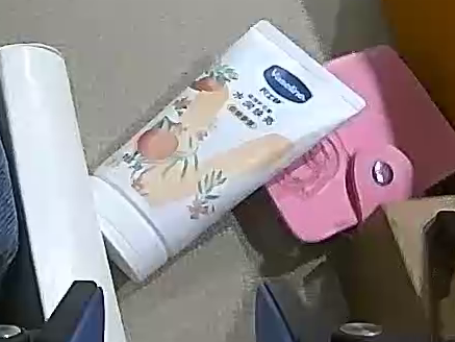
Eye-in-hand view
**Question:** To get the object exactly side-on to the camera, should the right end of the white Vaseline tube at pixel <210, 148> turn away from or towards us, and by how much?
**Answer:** Turn it 26° towards us

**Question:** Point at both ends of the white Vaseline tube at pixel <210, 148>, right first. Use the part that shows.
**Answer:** <317, 49> and <102, 246>

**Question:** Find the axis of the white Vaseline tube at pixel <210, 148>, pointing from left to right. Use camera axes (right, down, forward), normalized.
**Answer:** (0.66, -0.62, 0.42)

